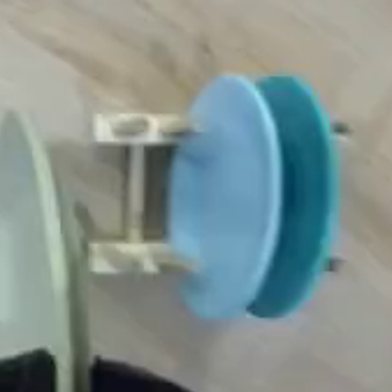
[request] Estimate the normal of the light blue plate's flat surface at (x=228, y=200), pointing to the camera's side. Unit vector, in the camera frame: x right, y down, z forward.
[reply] (-0.91, -0.05, -0.41)
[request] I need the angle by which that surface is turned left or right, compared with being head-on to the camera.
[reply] 63° left
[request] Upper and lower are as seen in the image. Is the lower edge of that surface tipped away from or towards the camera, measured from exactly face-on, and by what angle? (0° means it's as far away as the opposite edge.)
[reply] 6° towards
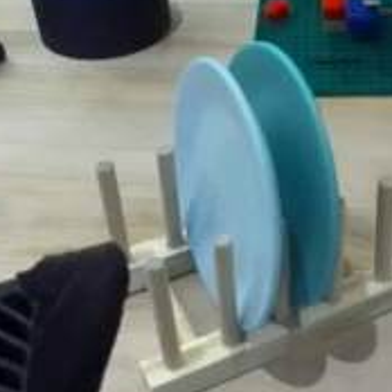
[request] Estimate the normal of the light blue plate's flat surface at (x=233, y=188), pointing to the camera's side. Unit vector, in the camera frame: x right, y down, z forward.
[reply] (-0.95, 0.17, -0.28)
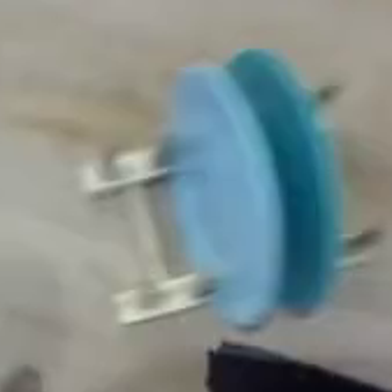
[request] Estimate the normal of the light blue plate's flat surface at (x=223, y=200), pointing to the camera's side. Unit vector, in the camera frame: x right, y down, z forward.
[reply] (-0.93, 0.21, -0.31)
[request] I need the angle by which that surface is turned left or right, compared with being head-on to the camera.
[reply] 70° left
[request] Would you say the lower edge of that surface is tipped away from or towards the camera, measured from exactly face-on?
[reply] away
